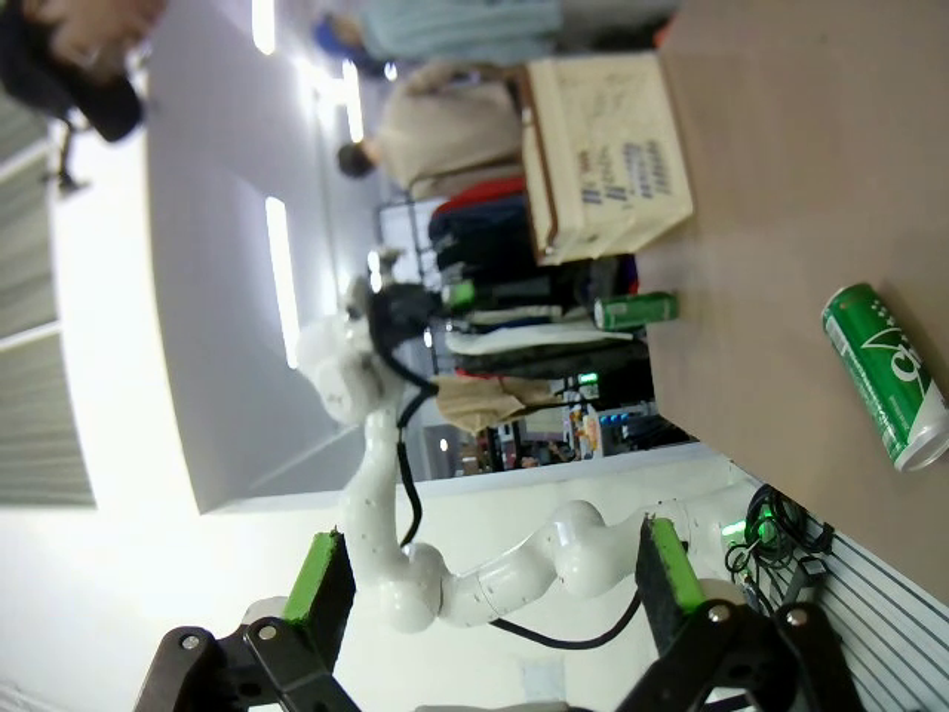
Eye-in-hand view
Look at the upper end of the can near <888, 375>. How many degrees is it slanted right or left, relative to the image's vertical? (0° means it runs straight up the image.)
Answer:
27° left
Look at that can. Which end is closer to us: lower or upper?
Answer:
lower
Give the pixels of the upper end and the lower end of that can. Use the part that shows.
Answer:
<840, 291> and <929, 463>
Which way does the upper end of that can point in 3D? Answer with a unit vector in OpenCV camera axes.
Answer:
(-0.01, -0.75, 0.66)
